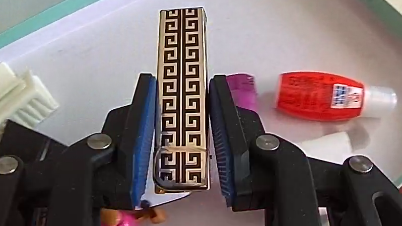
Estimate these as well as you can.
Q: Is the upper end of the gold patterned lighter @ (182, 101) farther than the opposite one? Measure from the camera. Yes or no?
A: yes
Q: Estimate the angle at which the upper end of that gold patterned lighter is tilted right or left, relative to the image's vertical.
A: right by 1°
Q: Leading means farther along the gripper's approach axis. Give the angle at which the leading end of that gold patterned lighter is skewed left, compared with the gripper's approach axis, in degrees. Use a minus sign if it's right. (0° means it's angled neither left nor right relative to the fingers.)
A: -1
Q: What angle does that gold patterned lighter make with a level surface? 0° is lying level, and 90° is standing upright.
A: 5°
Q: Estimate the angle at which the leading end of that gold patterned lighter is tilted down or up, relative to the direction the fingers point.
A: up by 35°
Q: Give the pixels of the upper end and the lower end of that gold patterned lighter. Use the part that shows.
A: (183, 7) and (181, 193)
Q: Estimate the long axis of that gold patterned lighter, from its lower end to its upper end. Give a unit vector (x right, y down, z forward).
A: x=-0.02, y=-0.94, z=0.34
